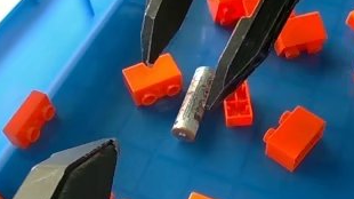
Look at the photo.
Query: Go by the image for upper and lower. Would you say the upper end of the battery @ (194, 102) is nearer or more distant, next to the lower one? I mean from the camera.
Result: more distant
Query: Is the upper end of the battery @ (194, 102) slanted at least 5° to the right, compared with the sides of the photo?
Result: yep
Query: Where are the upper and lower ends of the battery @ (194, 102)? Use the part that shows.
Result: (207, 66) and (181, 138)
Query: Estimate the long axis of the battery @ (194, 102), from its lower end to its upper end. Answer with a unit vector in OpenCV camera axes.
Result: [0.30, -0.78, 0.55]
